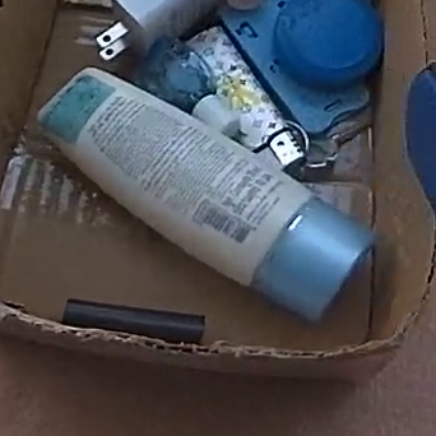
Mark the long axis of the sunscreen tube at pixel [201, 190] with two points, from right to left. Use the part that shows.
[347, 285] and [58, 87]

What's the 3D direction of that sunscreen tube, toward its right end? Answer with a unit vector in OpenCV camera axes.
(0.78, 0.56, -0.28)

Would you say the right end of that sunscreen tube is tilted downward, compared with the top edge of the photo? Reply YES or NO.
YES

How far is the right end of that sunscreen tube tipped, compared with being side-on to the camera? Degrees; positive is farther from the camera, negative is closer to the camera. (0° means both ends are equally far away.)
-19

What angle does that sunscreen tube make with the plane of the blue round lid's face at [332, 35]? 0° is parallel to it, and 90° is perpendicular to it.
11 degrees

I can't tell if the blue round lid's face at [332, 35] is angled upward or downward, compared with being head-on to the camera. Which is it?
upward

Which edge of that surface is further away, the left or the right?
the right edge

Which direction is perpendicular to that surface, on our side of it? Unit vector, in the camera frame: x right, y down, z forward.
(0.07, -0.26, -0.96)

